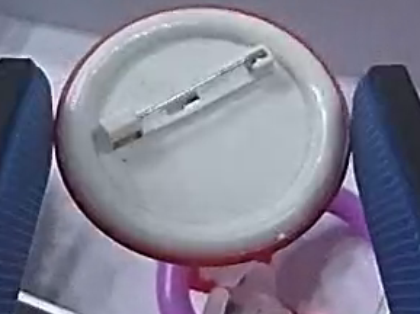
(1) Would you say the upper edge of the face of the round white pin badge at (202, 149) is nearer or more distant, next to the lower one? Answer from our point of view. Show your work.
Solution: Normal (right, down, forward): x=-0.02, y=-0.31, z=-0.95
Result: more distant
